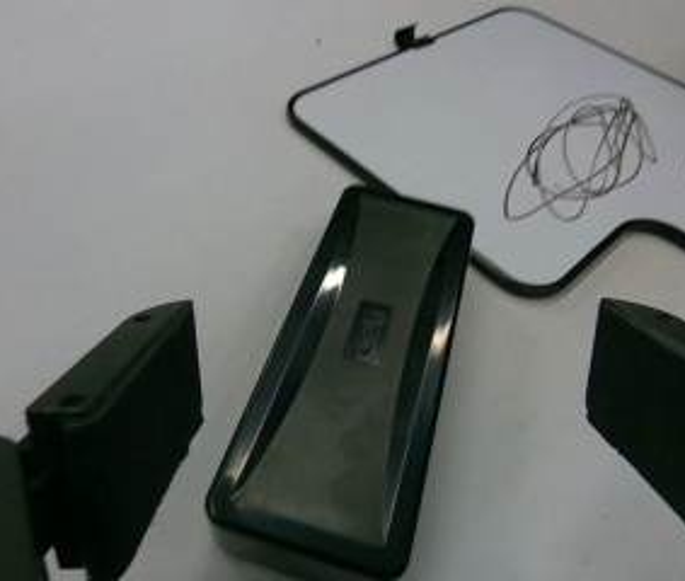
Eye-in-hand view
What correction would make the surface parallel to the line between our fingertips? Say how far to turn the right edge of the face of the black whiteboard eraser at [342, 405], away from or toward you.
turn it toward me by 4 deg
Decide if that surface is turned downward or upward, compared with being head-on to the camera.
upward
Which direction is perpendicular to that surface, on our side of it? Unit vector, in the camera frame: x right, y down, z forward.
(0.06, -0.60, -0.80)
